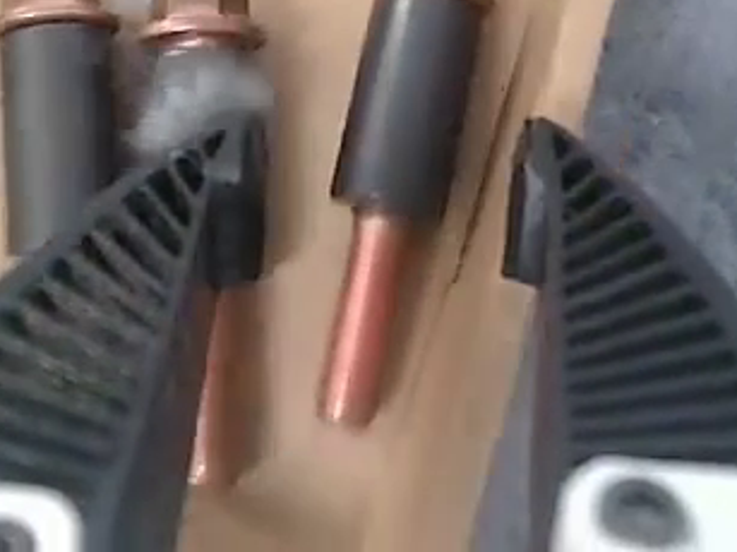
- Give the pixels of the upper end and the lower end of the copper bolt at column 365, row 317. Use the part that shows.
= column 384, row 215 and column 344, row 426
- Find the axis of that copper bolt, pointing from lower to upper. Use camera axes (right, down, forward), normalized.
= [0.20, -0.98, 0.02]
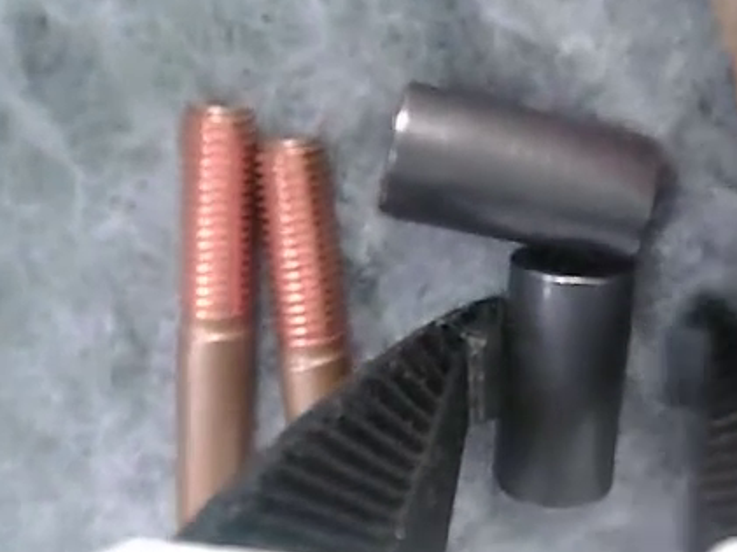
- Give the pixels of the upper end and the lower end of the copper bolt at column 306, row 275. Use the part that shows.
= column 294, row 139 and column 318, row 414
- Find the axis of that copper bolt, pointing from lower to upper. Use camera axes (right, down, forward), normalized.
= [-0.09, -0.98, -0.19]
